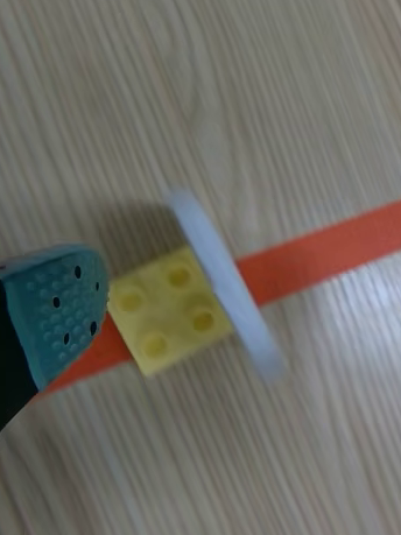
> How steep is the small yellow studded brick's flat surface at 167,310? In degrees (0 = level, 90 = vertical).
4 degrees
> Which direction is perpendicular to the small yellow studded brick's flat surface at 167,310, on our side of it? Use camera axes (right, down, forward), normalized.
x=0.02, y=0.03, z=-1.00
